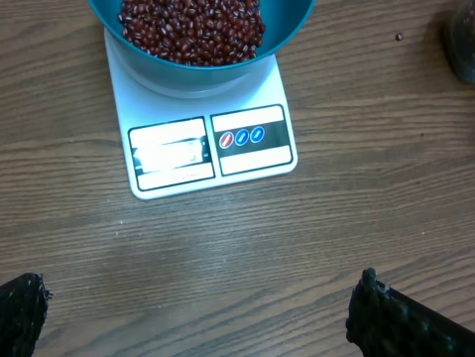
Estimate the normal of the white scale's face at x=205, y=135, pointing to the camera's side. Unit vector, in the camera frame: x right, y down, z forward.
x=0.21, y=-0.05, z=-0.98
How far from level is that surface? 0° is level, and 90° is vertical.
6 degrees
